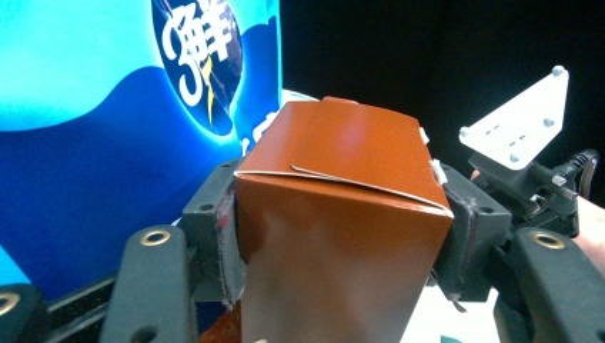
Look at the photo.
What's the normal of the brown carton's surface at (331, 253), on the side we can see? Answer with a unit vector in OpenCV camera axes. [-0.12, 0.45, -0.89]
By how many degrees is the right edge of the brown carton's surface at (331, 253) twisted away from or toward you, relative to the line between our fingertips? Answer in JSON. {"direction": "toward", "degrees": 7}
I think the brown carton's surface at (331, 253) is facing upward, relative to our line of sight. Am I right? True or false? False
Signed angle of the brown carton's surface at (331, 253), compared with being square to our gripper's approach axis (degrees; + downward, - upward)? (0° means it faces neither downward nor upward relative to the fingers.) 9
